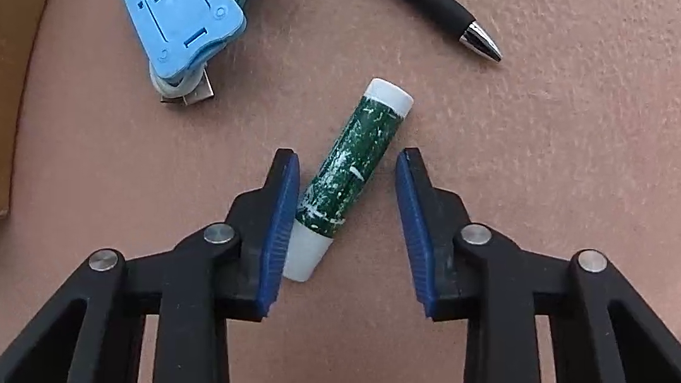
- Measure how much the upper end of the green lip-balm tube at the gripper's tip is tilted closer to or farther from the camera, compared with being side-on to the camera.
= 5 degrees closer to the camera
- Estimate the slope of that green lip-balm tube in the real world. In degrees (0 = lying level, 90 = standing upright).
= 1 degree
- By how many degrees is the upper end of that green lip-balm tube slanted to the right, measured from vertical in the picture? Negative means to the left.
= 29
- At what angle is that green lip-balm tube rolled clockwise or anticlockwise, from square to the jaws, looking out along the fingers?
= 32 degrees clockwise
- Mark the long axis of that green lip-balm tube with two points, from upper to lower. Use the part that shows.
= column 393, row 84 and column 285, row 277
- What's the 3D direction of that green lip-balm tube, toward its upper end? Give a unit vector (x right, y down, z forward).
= x=0.48, y=-0.87, z=-0.10
